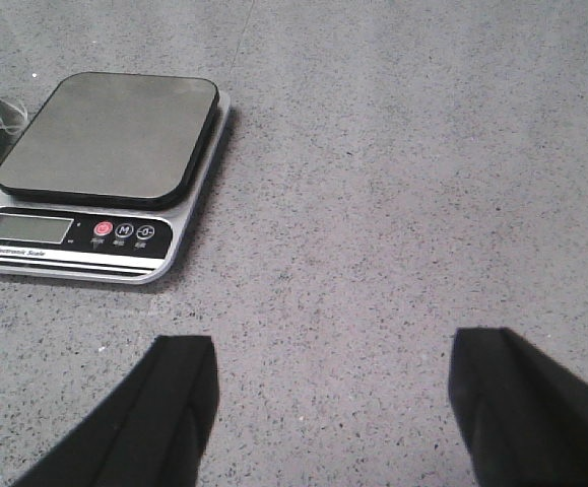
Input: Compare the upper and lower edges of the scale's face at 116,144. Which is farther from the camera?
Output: Upper
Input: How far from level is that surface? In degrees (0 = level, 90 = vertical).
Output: 1°
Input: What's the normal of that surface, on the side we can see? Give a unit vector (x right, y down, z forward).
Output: x=-0.05, y=-0.61, z=-0.79
